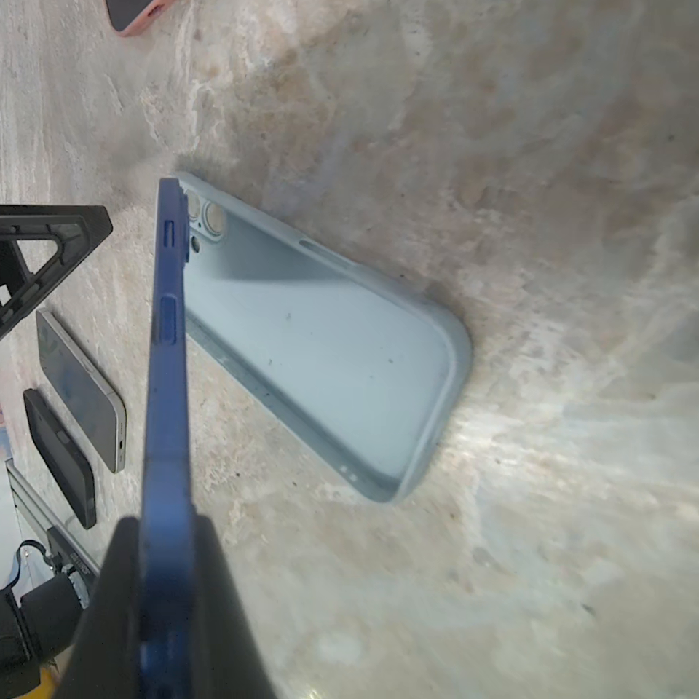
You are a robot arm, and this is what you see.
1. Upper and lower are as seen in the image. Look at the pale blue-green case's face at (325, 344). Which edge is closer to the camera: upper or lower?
The upper edge
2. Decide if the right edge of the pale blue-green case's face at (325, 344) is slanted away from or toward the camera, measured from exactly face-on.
Toward
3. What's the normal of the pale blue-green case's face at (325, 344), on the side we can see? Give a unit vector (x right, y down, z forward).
[-0.59, 0.32, -0.74]
